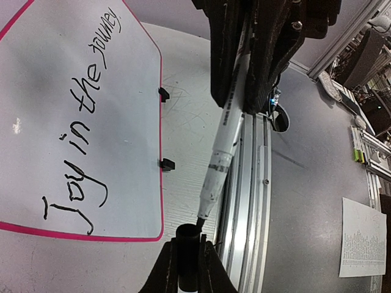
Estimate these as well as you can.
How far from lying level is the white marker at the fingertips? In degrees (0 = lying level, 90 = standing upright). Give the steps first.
Ends: upper (x=250, y=22); lower (x=200, y=228)
Axis, lower to upper (right, down, forward): [0.24, -0.97, -0.04]
Up: [0.26, -0.44, -0.86]
Result: 31°
